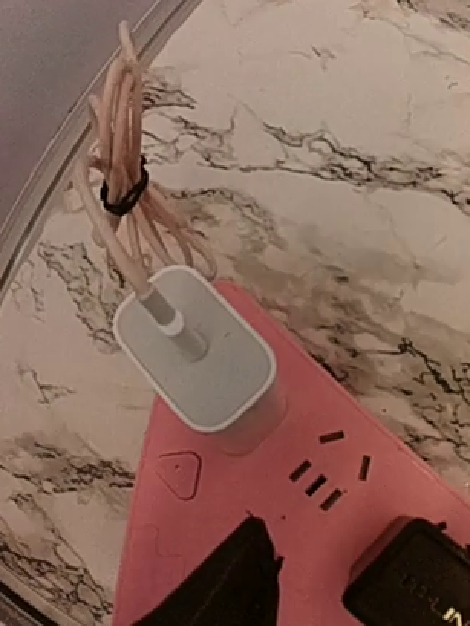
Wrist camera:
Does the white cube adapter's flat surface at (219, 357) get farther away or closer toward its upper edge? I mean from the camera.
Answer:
farther away
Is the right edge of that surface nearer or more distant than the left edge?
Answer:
nearer
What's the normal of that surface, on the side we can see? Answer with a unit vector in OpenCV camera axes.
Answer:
(-0.16, -0.35, -0.92)
